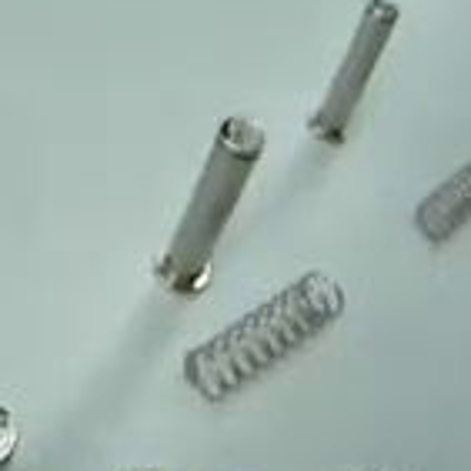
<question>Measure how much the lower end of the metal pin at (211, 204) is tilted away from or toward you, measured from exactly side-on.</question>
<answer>47 deg away</answer>
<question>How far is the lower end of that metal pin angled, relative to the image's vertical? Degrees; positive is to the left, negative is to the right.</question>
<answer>24</answer>
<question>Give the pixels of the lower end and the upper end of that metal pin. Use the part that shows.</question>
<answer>(172, 289) and (247, 119)</answer>
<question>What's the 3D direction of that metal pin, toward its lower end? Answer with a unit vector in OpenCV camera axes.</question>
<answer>x=-0.31, y=0.60, z=0.74</answer>
